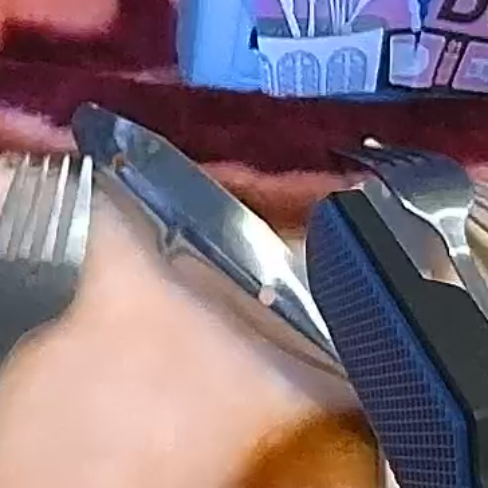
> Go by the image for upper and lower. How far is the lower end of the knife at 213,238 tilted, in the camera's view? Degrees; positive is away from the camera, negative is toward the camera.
-22
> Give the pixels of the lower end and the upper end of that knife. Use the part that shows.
343,370 and 84,103
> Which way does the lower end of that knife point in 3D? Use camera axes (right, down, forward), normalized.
x=0.66, y=0.67, z=-0.32
